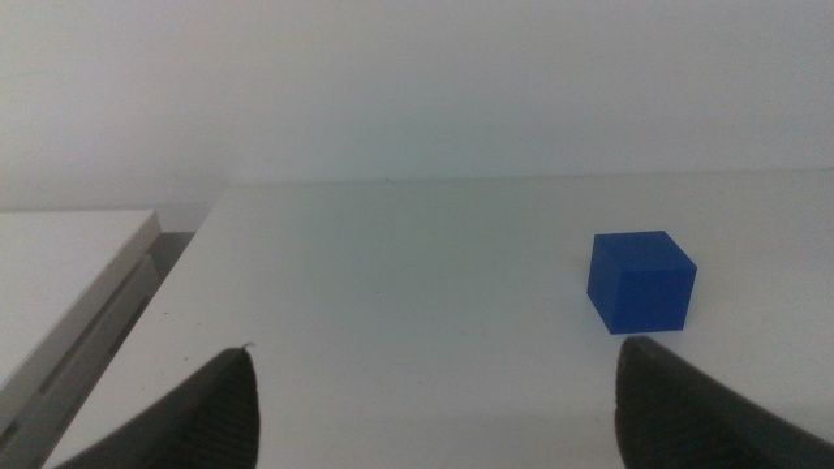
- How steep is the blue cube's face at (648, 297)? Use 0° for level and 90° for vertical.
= 90°
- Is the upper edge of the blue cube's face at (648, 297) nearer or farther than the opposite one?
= Nearer
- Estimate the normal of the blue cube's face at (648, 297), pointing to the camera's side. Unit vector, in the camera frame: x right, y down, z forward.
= x=0.05, y=0.49, z=-0.87
